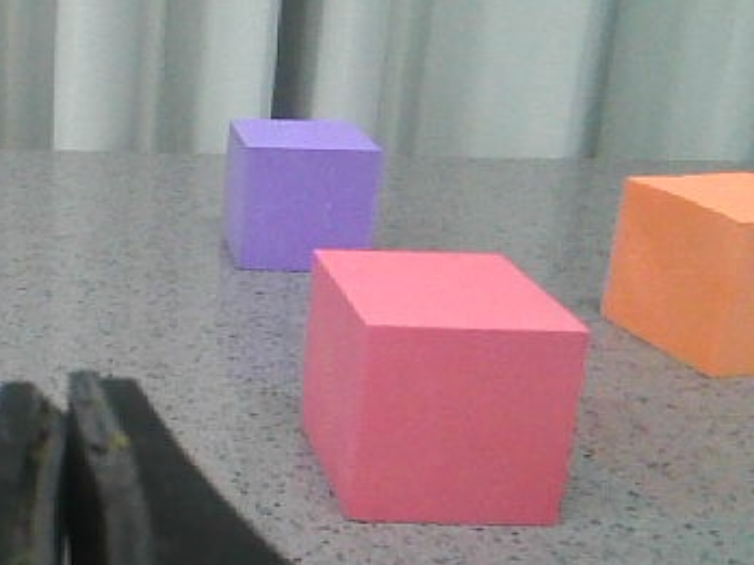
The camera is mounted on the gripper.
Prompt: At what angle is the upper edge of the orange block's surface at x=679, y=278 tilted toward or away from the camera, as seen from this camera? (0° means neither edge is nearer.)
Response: 7° toward the camera.

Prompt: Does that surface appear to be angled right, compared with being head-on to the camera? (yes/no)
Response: No.

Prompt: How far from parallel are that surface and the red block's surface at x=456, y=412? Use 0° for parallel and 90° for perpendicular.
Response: 77°.

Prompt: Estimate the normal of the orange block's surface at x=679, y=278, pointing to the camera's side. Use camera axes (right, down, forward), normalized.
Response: x=-0.87, y=0.08, z=-0.48

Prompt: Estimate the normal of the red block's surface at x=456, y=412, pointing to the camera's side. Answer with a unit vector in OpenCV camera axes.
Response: x=0.27, y=0.37, z=-0.89

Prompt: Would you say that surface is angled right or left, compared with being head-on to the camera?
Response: Right.

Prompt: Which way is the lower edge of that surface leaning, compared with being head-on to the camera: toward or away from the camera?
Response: Away from the camera.

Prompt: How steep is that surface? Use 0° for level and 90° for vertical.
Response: 89°.

